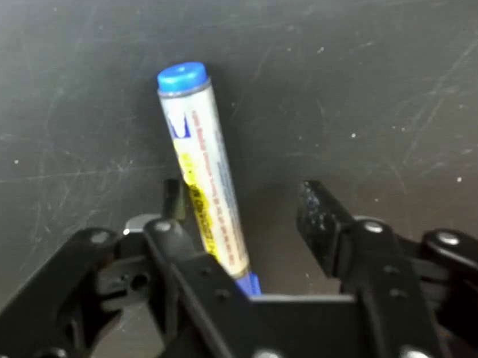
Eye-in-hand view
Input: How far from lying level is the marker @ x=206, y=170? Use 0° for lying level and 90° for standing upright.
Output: 0°
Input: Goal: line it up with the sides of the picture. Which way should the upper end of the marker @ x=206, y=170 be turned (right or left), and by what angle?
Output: turn it right by 15°
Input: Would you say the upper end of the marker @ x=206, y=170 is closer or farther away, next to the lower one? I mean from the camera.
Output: closer
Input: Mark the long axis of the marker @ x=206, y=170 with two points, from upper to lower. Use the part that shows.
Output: x=178, y=64 and x=235, y=280
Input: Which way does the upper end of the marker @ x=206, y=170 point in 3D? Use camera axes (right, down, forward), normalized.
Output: (-0.18, -0.84, -0.51)
